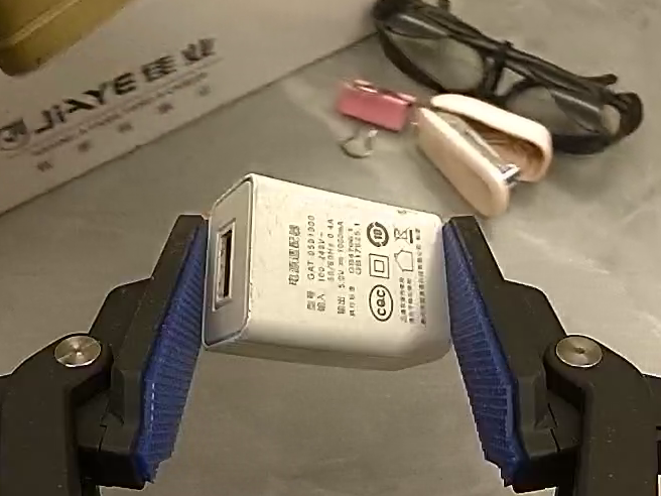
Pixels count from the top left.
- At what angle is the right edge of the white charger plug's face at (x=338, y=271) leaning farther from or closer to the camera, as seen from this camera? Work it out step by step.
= Normal (right, down, forward): [0.43, -0.33, -0.84]
Result: 27° farther.
